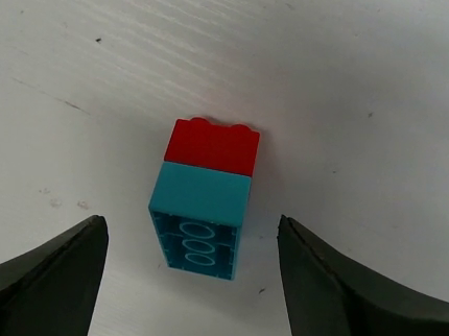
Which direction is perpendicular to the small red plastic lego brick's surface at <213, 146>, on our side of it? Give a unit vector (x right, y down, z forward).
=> [0.02, -0.55, -0.84]
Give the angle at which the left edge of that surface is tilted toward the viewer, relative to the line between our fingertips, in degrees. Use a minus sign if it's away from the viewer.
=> -1
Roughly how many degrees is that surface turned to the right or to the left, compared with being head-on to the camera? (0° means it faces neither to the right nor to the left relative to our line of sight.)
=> 0 degrees
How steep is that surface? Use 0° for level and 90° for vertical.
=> 61 degrees
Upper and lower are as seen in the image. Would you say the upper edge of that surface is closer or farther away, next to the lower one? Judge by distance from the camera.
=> farther away
